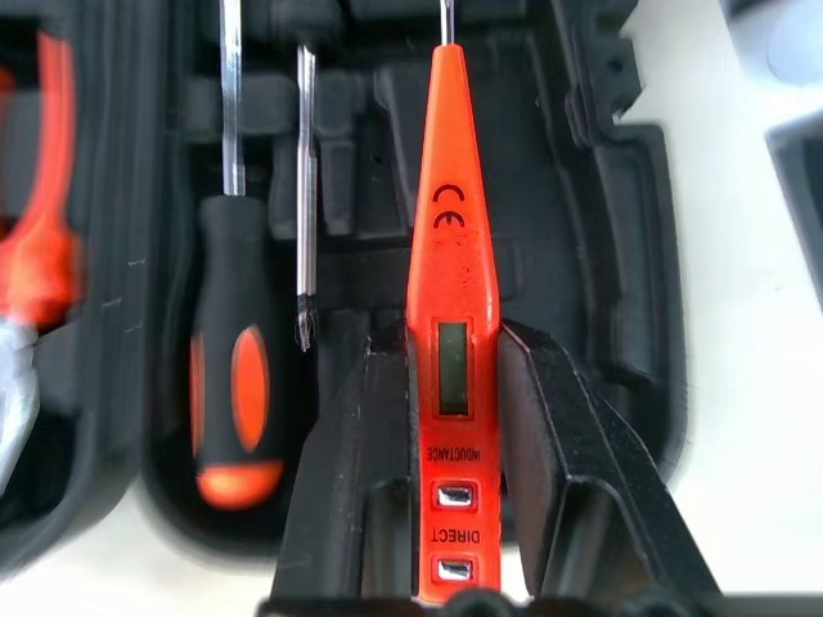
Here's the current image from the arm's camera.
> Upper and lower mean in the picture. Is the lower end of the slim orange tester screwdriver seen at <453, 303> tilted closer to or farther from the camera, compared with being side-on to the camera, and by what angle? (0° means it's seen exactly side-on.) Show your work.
Ends: lower <458, 603>; upper <448, 0>
Axis, upper to lower (right, down, forward): x=0.01, y=1.00, z=-0.06
Result: closer by 5°
